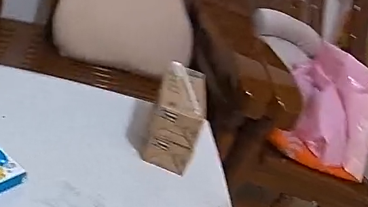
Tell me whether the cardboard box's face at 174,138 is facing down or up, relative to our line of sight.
Down
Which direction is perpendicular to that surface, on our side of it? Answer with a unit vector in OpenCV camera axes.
[-0.06, 0.47, -0.88]
